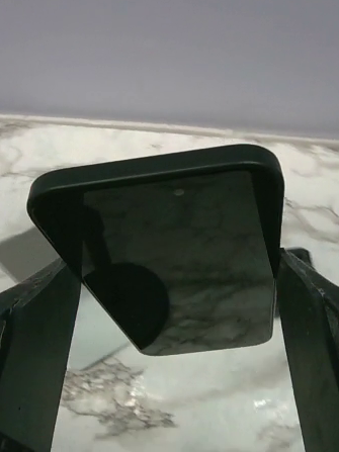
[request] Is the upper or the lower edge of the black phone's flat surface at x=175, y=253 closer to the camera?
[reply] upper
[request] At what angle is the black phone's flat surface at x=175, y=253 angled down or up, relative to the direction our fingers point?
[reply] 1° down
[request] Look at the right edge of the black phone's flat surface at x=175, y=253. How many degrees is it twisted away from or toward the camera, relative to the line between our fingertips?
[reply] 4° away
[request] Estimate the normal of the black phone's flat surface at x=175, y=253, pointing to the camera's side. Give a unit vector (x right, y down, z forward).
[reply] (0.03, 0.80, -0.60)
